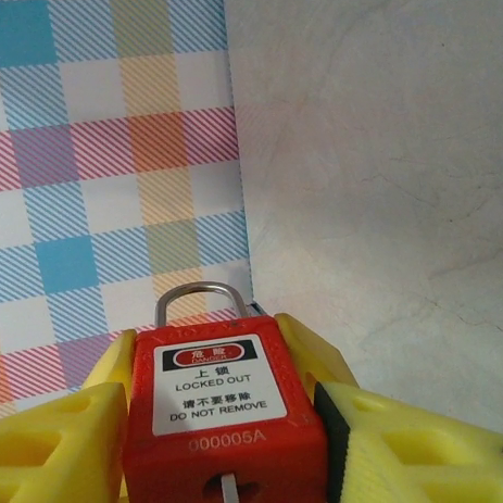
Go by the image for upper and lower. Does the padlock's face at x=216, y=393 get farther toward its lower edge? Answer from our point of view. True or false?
false
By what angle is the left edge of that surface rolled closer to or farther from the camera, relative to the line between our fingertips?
farther from the camera by 3°
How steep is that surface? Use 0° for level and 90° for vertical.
89°
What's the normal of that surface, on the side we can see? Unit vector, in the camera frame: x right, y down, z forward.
[-0.03, -0.88, -0.48]
